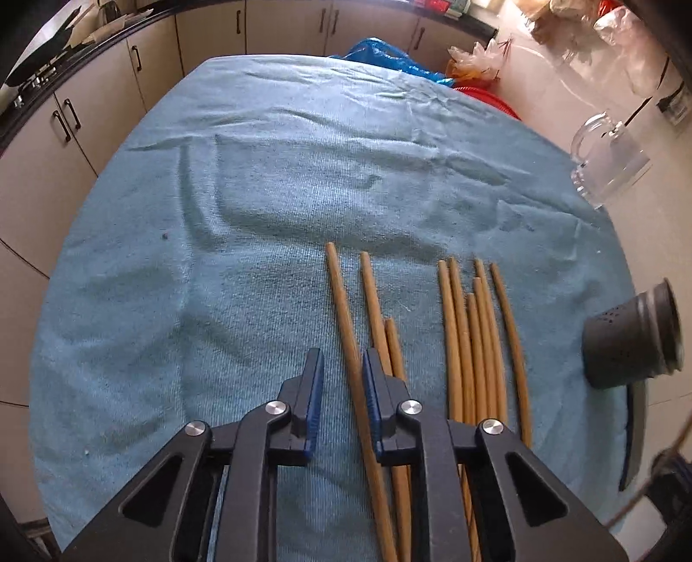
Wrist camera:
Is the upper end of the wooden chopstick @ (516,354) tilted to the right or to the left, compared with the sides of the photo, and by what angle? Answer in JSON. {"direction": "left", "degrees": 11}
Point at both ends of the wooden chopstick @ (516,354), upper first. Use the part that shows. (492,263) and (527,448)
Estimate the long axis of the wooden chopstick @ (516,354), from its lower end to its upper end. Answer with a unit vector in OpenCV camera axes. (-0.12, -0.92, 0.38)
